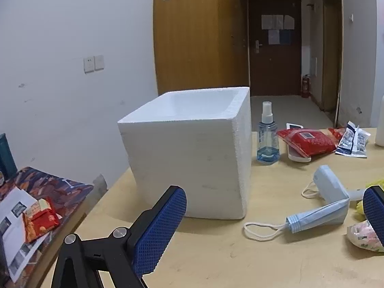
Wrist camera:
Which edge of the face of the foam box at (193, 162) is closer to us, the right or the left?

right

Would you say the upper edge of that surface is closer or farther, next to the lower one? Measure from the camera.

closer

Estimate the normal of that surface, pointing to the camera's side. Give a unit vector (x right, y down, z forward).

(-0.33, 0.44, -0.84)

